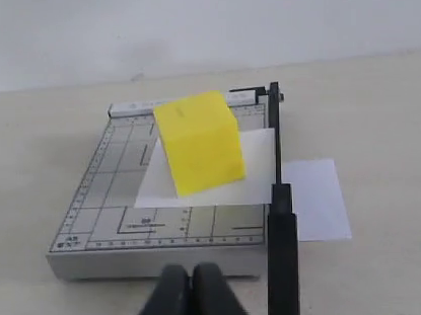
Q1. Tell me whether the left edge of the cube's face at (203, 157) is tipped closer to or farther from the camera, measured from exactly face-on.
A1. closer to the camera

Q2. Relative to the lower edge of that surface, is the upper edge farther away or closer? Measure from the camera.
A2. closer

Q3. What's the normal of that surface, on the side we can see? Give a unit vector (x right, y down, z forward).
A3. (0.28, 0.51, -0.81)

